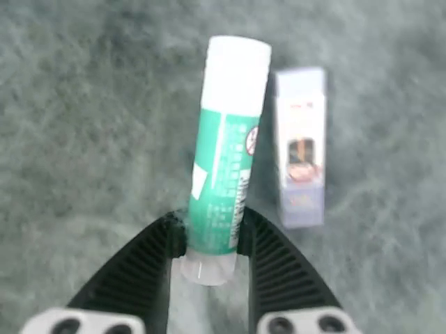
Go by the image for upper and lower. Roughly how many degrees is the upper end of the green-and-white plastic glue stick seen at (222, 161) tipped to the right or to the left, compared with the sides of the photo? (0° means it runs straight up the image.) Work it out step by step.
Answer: Ends: upper (242, 37); lower (203, 284)
Result: to the right by 9 degrees
